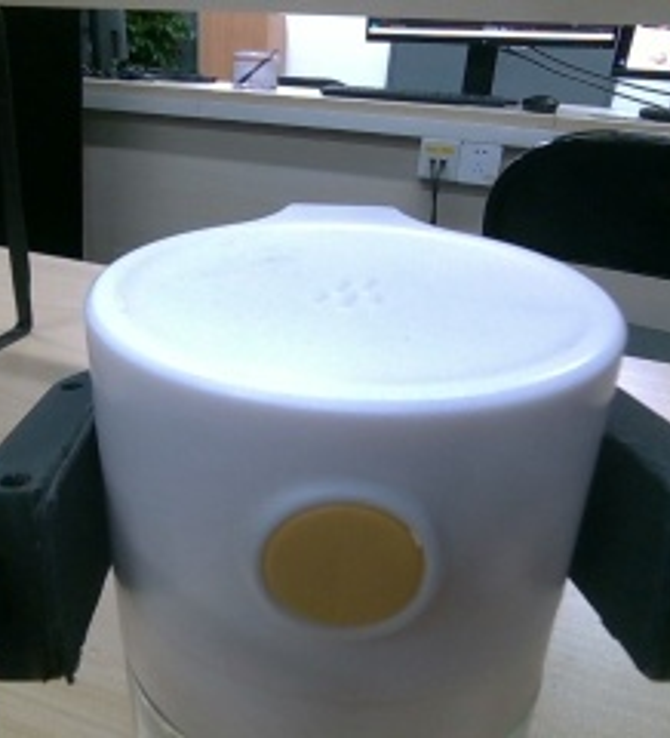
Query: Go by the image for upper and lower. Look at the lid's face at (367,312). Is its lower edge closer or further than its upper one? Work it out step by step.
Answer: Normal (right, down, forward): (0.07, -0.87, -0.49)
Result: Closer
